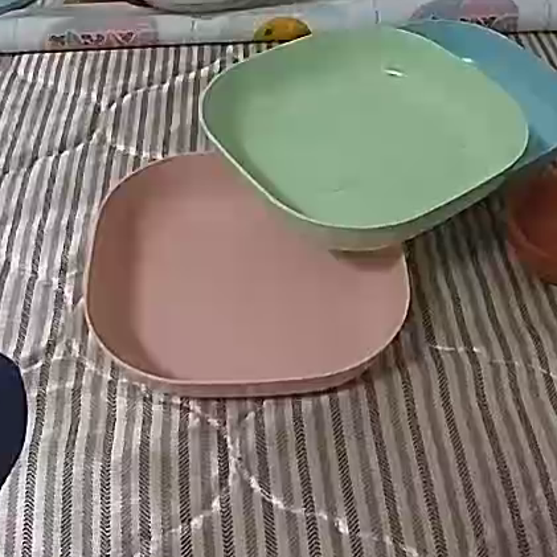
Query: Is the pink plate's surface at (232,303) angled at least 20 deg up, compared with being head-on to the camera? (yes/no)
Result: Yes.
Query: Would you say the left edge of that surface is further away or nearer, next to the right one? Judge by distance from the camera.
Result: Further away.
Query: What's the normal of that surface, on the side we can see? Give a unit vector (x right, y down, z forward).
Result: x=-0.07, y=-0.62, z=-0.78
